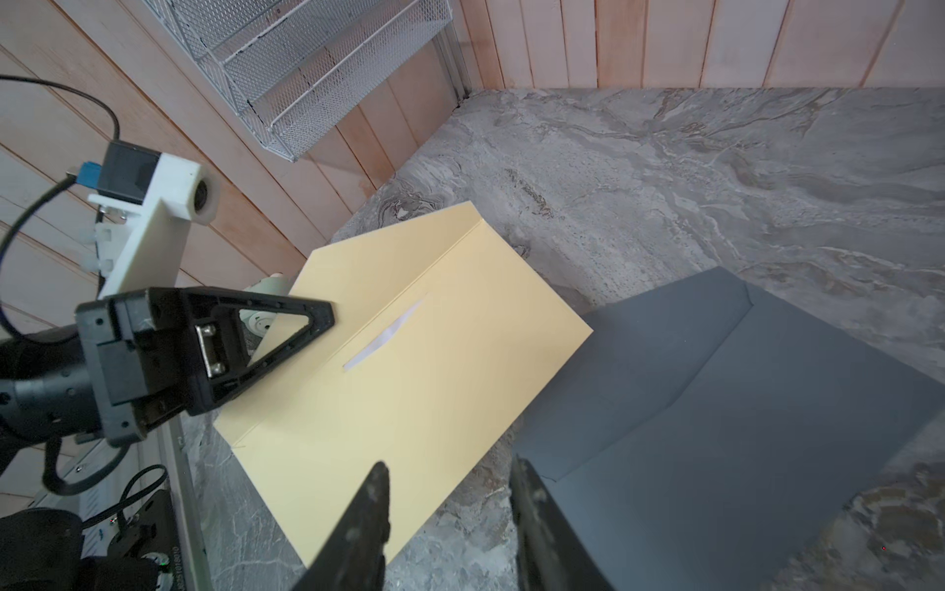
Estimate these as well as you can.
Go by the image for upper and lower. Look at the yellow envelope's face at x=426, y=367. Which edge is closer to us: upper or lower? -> The lower edge
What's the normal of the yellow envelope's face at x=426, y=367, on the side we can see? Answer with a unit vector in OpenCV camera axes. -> x=0.00, y=-0.33, z=-0.94
